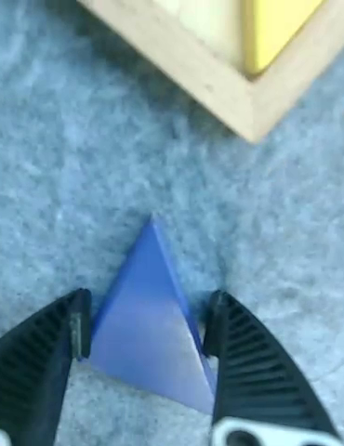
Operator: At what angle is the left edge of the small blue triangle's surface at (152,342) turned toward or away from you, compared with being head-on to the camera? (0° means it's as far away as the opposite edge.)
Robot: 3° away.
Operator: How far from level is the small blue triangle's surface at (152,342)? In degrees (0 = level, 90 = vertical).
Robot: 6°.
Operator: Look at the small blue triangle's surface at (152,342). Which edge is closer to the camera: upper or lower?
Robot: Upper.
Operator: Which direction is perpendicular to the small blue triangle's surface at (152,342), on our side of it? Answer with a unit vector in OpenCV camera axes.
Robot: x=0.01, y=0.31, z=-0.95
